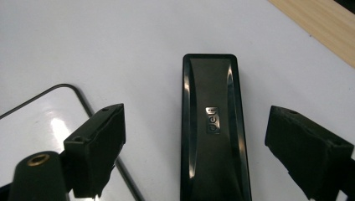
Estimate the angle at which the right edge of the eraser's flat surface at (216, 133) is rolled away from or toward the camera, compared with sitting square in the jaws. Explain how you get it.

Normal (right, down, forward): [-0.03, -0.35, -0.94]
Line between the fingertips: [1.00, 0.01, 0.01]
Result: 2 deg toward

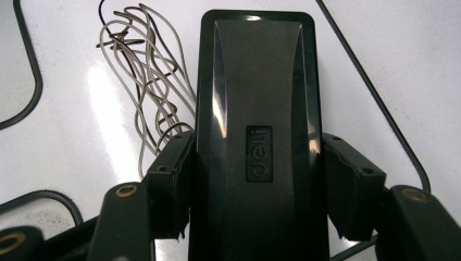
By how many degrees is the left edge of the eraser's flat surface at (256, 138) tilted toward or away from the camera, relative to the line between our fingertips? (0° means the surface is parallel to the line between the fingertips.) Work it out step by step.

Normal (right, down, forward): [-0.01, -0.21, -0.98]
Line between the fingertips: [1.00, 0.01, 0.01]
Result: 1 deg away

